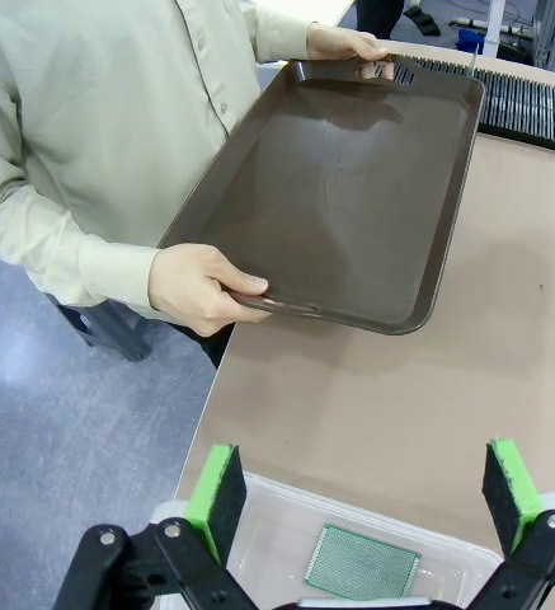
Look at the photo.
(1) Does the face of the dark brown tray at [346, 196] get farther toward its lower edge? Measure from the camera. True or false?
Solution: false
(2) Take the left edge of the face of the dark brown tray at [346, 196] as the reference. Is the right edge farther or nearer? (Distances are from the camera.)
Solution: nearer
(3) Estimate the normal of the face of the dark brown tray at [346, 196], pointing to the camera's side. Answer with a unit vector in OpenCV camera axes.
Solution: x=-0.25, y=-0.46, z=-0.85
